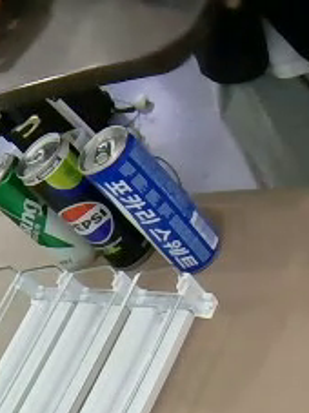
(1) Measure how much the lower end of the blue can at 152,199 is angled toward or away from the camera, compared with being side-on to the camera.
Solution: away from the camera by 29 degrees
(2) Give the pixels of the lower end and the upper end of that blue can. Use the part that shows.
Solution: 209,263 and 92,138
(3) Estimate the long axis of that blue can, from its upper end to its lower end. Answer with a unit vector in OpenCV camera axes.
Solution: (0.60, 0.64, 0.48)
